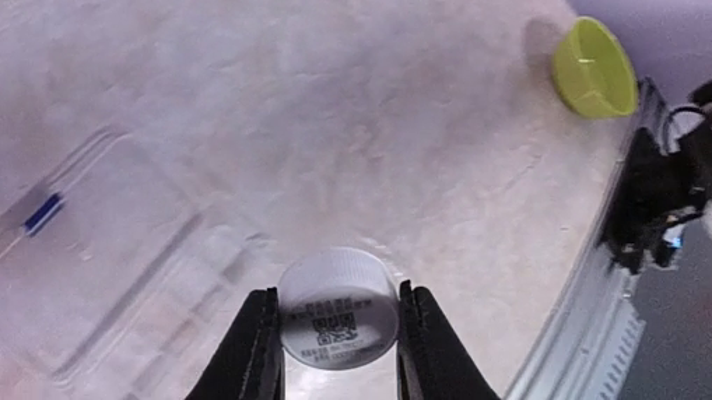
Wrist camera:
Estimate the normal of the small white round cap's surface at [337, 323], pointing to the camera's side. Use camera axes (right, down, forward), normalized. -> x=0.15, y=0.35, z=-0.92
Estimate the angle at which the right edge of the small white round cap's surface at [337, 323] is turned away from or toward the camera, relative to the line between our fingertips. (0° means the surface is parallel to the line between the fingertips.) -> 6° away
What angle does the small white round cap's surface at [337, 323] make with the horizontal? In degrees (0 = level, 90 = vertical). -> 39°
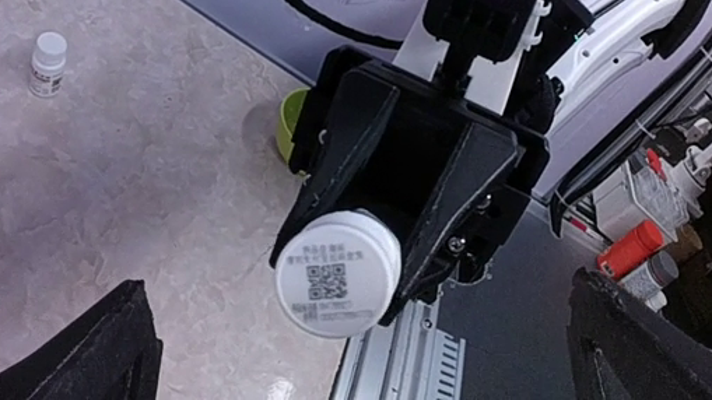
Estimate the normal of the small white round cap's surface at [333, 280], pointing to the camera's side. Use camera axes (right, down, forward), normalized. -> x=-0.07, y=0.02, z=-1.00
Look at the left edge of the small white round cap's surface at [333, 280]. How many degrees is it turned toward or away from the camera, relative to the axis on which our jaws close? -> 4° away
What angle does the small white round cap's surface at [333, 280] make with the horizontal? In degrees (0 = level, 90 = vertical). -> 52°
